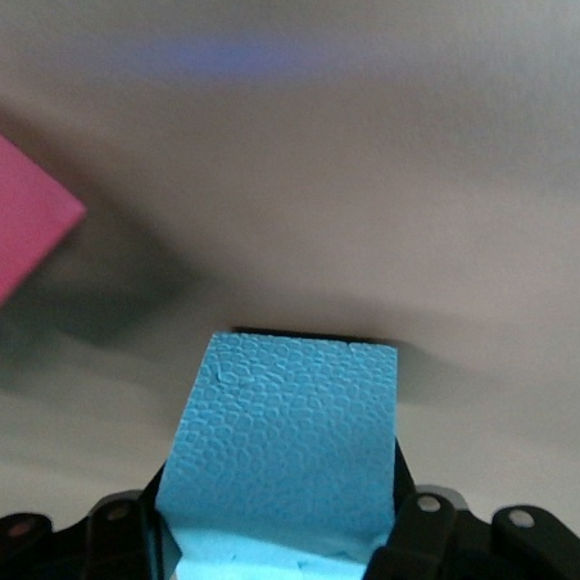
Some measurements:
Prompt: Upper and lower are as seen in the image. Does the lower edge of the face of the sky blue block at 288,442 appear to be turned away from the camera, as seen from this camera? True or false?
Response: False.

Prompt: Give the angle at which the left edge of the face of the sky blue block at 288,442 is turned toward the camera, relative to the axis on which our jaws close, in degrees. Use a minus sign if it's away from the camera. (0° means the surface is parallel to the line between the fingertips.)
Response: 2

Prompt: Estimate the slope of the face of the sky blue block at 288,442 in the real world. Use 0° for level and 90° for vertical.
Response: 87 deg.

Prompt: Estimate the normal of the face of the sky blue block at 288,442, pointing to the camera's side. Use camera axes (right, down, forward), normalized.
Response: (-0.02, -0.73, -0.68)

